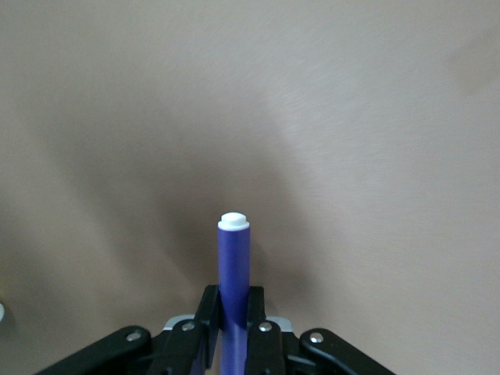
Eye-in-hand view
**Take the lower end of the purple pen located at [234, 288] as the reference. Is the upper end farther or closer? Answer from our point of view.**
Closer.

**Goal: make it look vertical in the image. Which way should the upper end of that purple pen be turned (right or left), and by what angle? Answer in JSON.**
{"turn": "left", "degrees": 1}

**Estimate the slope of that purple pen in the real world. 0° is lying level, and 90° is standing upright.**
3 degrees.

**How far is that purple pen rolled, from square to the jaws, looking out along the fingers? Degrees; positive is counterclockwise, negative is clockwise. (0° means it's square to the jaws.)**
-3

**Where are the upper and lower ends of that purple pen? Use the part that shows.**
[235, 212] and [232, 374]

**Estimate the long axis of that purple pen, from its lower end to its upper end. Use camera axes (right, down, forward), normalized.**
x=0.03, y=-1.00, z=-0.07

